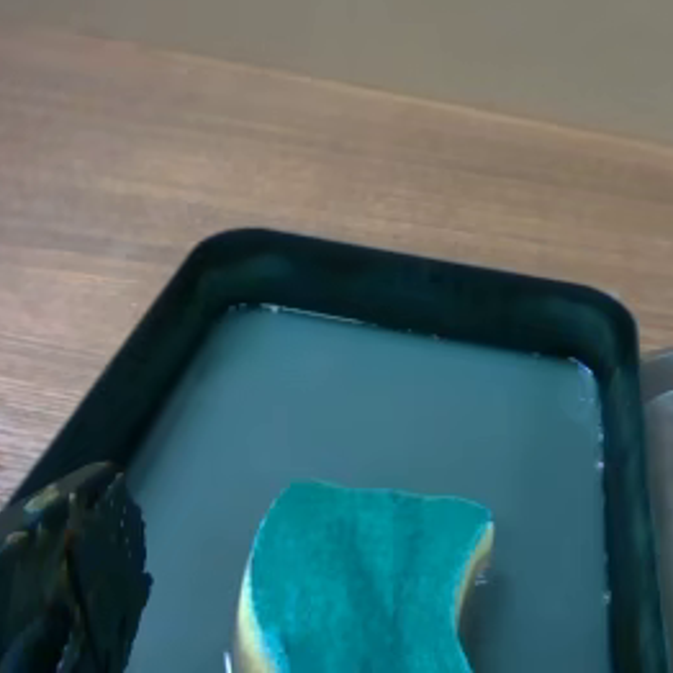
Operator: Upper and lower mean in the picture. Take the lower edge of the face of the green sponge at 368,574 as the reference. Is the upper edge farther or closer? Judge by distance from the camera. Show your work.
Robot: Normal (right, down, forward): x=0.07, y=-0.79, z=-0.61
Result: Farther.
